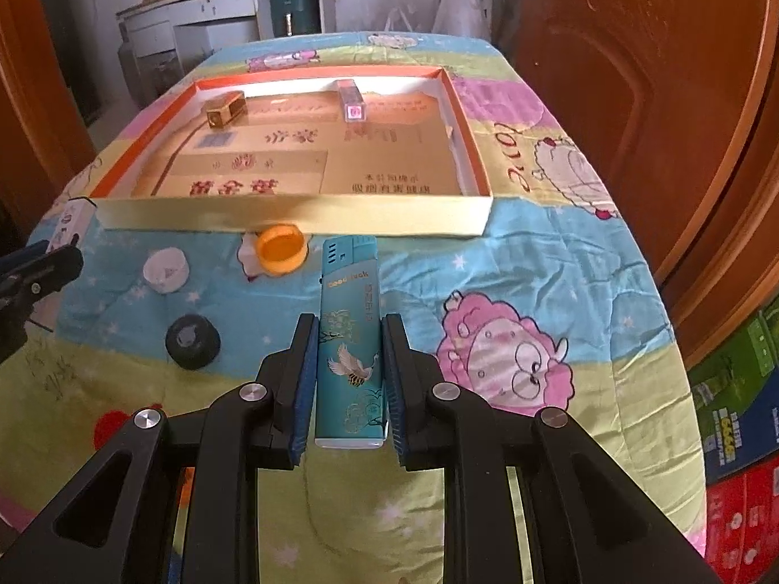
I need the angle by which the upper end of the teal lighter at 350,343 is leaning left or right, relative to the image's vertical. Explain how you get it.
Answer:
Ends: upper 352,236; lower 348,448
Result: 1° right
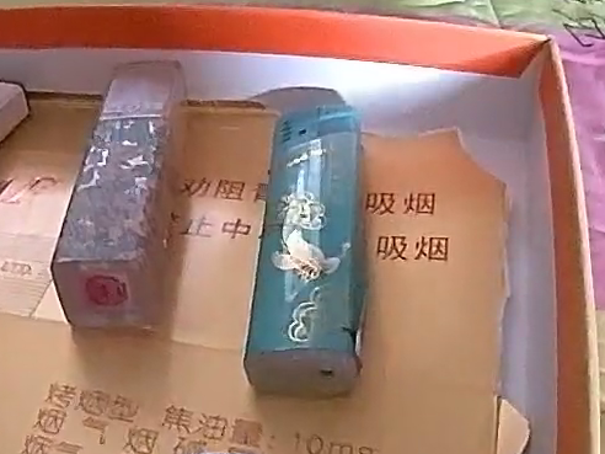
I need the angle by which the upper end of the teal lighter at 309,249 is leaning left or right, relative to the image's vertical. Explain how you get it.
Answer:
Ends: upper 322,103; lower 295,396
Result: 5° right
